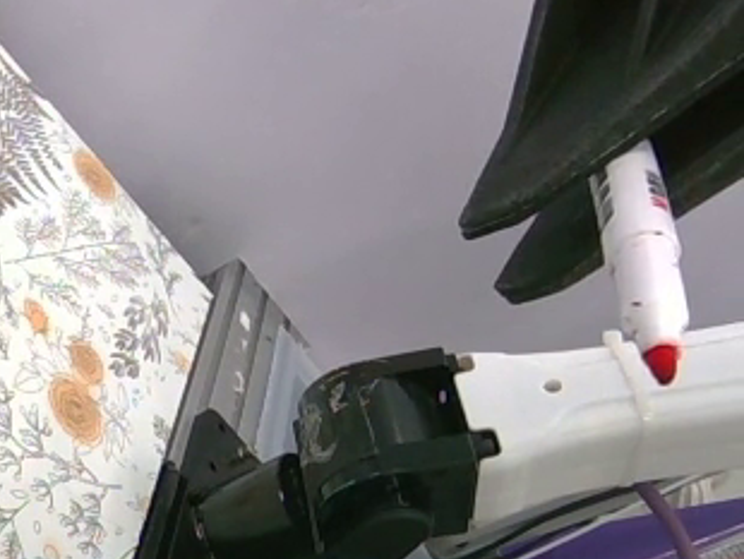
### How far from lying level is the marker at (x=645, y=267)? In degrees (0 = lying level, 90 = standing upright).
5 degrees

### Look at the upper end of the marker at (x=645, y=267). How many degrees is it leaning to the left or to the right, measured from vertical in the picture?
13 degrees left

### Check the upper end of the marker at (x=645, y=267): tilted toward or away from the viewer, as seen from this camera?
away

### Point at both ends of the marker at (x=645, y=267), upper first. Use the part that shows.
(x=617, y=150) and (x=673, y=383)

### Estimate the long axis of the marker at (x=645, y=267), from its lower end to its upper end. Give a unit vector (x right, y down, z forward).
x=0.04, y=-0.51, z=0.86

